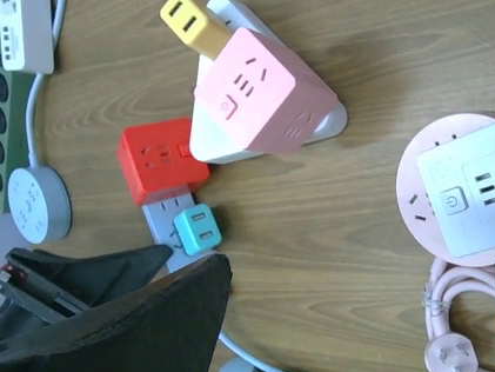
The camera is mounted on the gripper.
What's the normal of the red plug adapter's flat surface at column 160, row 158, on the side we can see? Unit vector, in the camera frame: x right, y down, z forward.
x=0.35, y=-0.18, z=-0.92
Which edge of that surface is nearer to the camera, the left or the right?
left
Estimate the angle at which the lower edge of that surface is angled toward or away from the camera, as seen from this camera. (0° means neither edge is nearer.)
13° toward
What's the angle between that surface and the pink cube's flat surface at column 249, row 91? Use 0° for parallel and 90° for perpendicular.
58°
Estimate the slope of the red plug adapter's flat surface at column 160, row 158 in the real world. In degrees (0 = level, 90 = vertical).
69°
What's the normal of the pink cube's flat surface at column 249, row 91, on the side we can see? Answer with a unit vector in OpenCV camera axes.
x=-0.60, y=-0.02, z=-0.80
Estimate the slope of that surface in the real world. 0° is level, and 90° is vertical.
13°
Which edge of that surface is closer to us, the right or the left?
right
